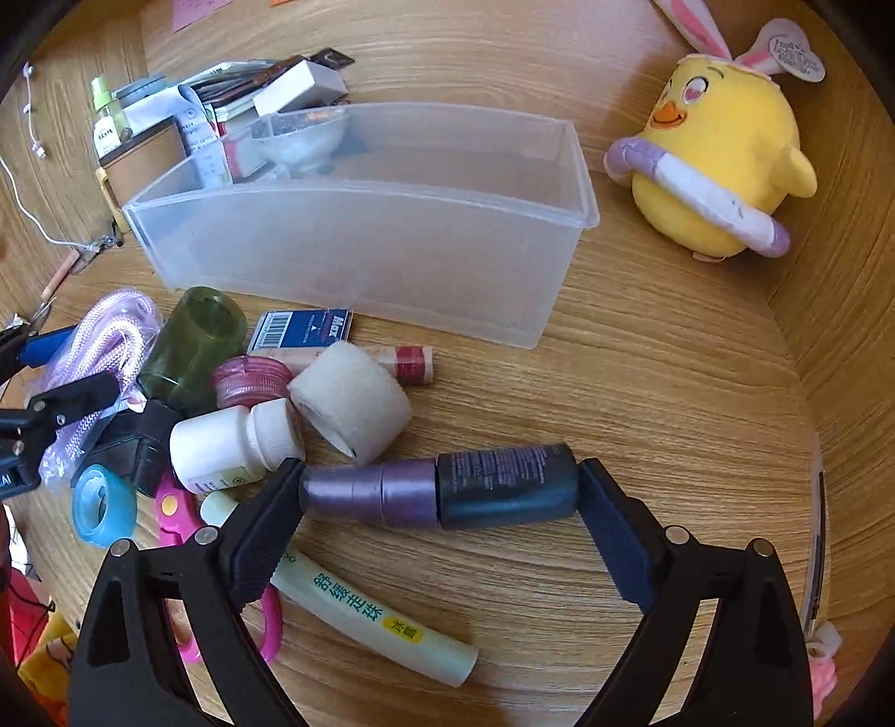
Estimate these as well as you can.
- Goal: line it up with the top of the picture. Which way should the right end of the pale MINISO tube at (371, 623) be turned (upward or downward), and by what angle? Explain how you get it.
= Ends: right (471, 670); left (278, 562)
Result: turn it up by 29 deg
